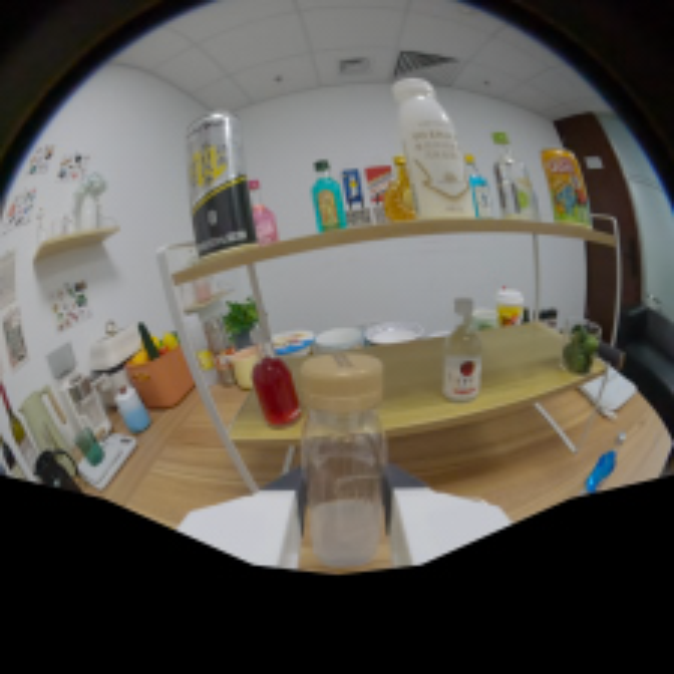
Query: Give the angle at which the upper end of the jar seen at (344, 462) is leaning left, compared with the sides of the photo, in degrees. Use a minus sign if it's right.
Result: 2
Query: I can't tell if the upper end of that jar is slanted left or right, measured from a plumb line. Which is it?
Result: right
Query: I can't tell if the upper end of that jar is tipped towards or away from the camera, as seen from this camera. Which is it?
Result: towards
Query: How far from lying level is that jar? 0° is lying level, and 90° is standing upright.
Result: 76°
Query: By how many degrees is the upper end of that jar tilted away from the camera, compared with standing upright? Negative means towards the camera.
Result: 11
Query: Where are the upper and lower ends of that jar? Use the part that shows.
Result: (340, 353) and (347, 566)
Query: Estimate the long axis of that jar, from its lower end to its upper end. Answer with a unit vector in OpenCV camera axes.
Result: x=-0.04, y=-0.99, z=-0.14
